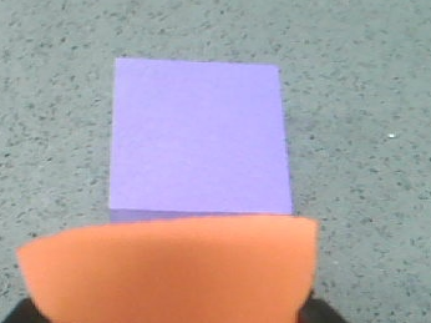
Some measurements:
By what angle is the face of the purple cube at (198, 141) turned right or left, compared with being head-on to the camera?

Right by 7 degrees

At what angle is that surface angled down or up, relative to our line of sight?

Up by 32 degrees

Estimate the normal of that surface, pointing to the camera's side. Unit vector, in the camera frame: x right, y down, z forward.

x=0.12, y=-0.50, z=-0.86

